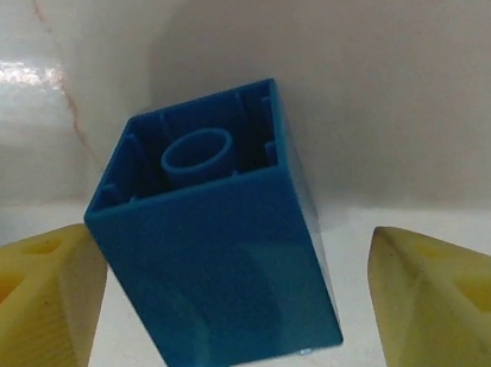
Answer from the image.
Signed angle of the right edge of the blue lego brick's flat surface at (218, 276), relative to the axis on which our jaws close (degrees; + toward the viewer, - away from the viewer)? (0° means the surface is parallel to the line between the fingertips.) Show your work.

Normal (right, down, forward): x=0.01, y=0.59, z=-0.81
Line between the fingertips: x=1.00, y=0.00, z=0.02
Result: 0

